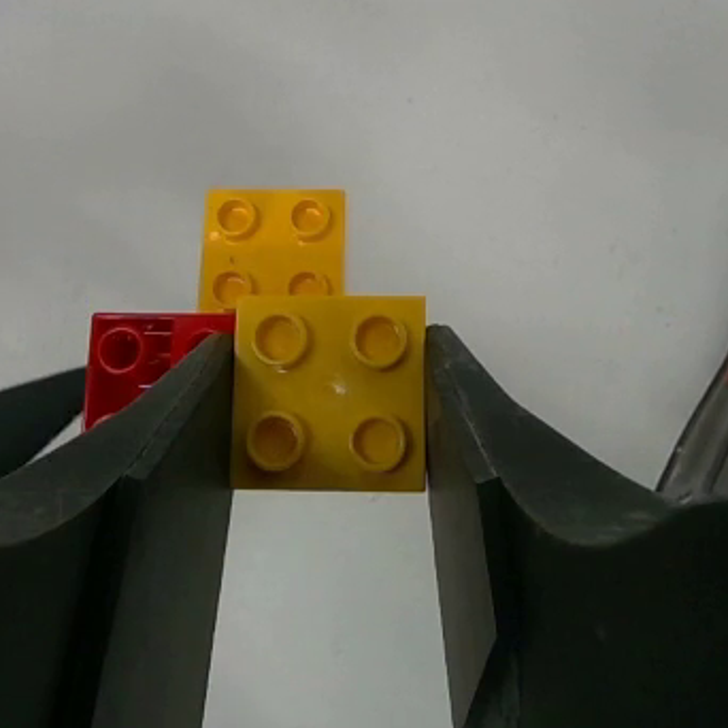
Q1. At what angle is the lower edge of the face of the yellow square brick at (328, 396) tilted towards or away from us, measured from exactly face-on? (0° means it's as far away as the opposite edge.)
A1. Towards us by 6 degrees.

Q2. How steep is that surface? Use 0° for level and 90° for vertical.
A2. 29 degrees.

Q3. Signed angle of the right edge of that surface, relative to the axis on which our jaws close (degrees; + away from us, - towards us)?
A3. -3

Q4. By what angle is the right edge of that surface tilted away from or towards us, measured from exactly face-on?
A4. Towards us by 5 degrees.

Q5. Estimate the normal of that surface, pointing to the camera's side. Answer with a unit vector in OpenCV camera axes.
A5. [-0.05, -0.14, -0.99]

